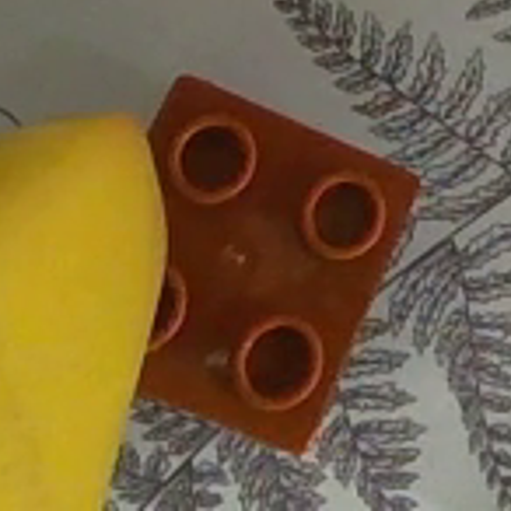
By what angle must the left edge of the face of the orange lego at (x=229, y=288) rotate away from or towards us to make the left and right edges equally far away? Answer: Turn it 3° away from us.
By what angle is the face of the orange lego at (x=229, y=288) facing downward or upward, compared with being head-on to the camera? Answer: 3° up.
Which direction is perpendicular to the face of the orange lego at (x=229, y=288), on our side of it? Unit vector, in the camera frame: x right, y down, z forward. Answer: x=0.06, y=-0.07, z=-1.00
